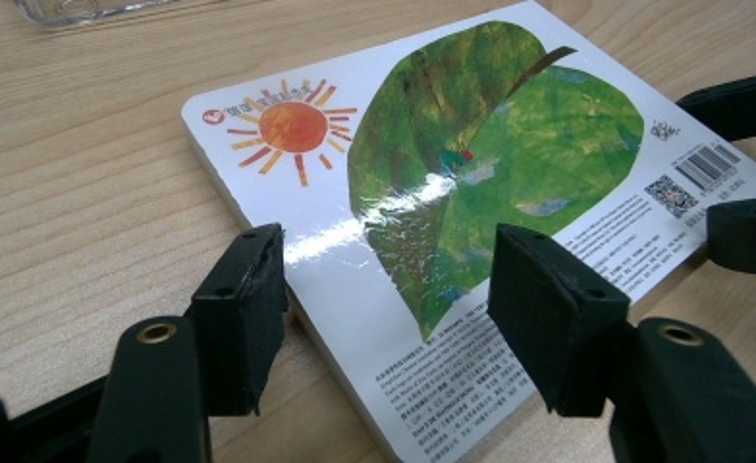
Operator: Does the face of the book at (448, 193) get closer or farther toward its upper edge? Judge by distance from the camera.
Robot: Farther
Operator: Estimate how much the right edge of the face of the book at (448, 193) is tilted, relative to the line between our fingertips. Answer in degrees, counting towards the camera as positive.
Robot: -7
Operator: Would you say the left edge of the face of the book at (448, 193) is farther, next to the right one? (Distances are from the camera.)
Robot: No
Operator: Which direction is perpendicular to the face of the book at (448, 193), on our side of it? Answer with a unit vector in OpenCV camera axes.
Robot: (0.18, -0.51, -0.84)
